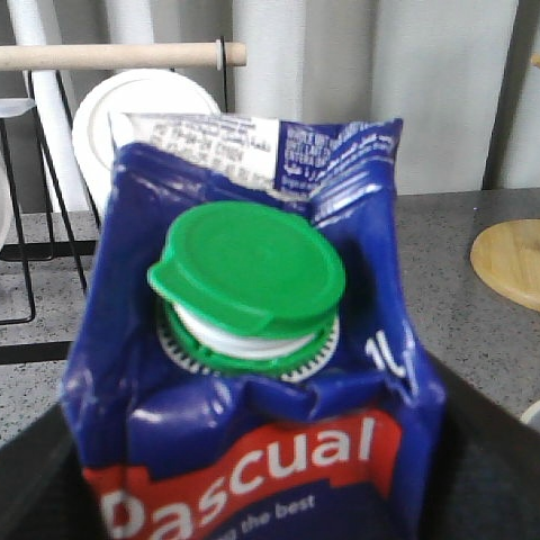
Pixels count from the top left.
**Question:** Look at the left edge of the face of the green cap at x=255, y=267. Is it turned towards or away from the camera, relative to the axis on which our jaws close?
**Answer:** towards

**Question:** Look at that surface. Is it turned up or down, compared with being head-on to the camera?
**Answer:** up

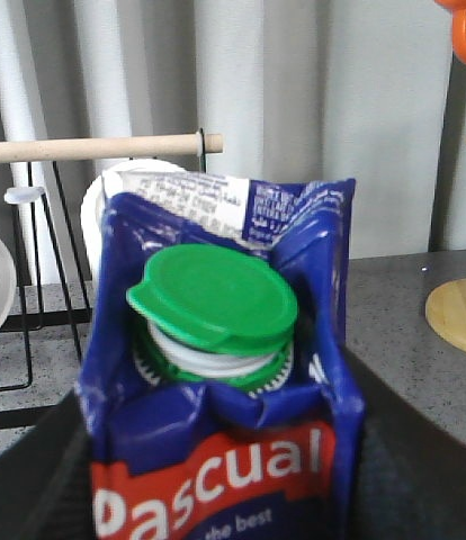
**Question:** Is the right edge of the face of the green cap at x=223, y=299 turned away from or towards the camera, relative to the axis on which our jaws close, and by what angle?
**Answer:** away by 8°

